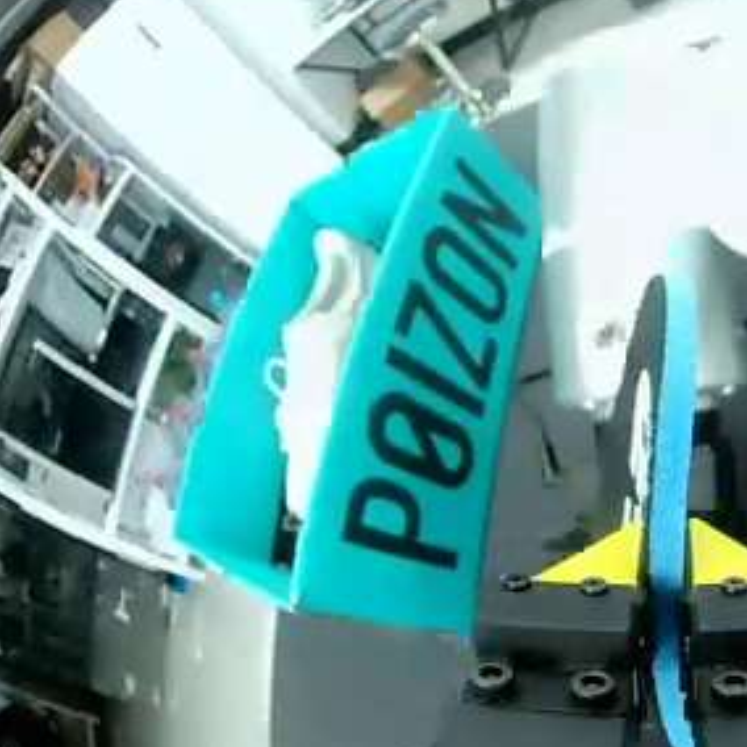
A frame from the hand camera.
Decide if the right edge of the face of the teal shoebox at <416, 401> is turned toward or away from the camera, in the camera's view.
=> Away.
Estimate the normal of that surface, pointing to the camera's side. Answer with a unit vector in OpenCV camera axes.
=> (0.58, -0.08, -0.81)
